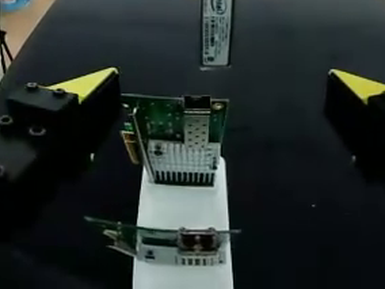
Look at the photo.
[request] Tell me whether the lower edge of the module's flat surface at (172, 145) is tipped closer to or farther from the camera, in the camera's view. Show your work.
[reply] Normal (right, down, forward): [-0.02, 0.84, -0.54]
Result: farther
